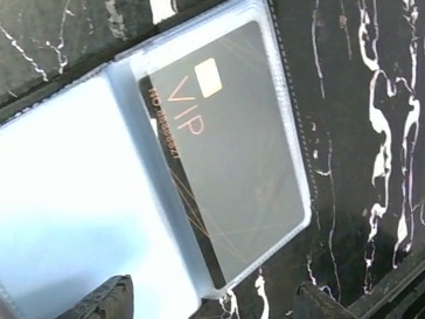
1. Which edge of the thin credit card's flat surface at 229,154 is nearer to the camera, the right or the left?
left
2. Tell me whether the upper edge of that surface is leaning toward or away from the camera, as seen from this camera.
toward
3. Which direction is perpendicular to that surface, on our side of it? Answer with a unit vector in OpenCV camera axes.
[0.64, 0.13, -0.75]
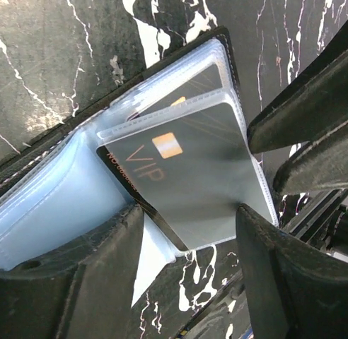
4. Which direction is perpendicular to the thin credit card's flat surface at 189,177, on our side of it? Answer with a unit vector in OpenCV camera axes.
[-0.01, 0.66, -0.75]
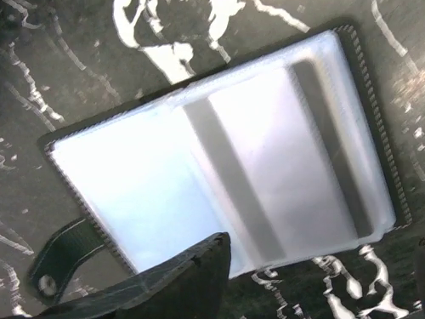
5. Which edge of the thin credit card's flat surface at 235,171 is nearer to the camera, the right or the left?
right
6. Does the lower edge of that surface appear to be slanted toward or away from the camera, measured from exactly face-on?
away
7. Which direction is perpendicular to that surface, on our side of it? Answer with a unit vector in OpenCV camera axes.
[-0.32, 0.35, -0.88]
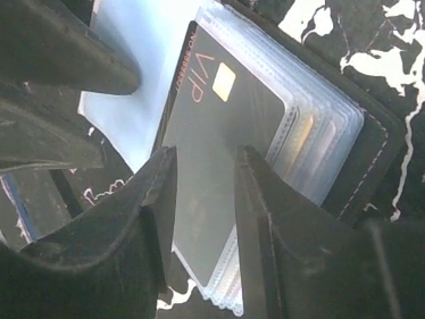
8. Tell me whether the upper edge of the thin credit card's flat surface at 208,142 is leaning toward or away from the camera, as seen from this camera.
toward
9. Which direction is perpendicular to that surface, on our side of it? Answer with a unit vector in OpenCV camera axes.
[-0.78, 0.18, -0.60]
